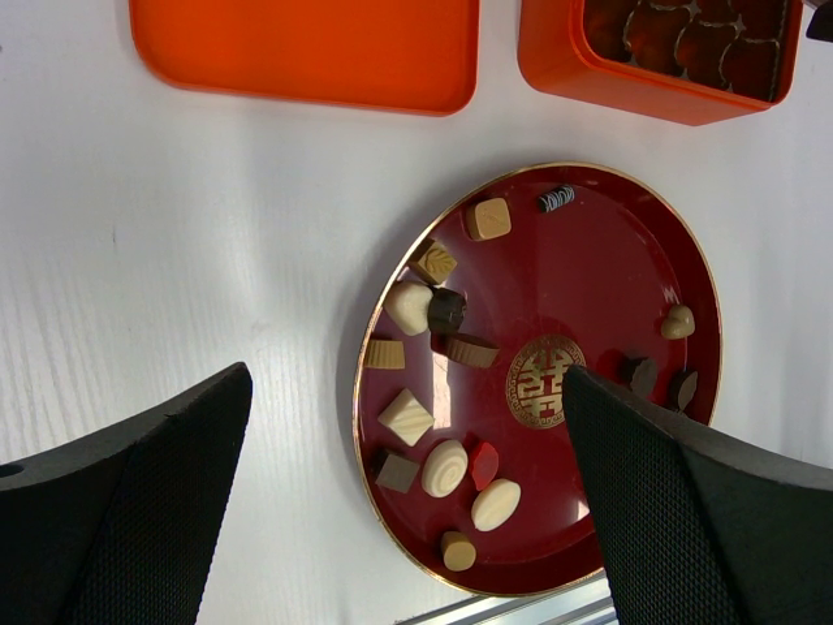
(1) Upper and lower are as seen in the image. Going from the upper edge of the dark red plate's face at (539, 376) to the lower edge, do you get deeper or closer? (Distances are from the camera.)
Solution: deeper
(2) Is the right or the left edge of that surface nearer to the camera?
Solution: the left edge
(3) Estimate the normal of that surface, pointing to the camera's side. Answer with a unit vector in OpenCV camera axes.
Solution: [0.39, 0.13, -0.91]
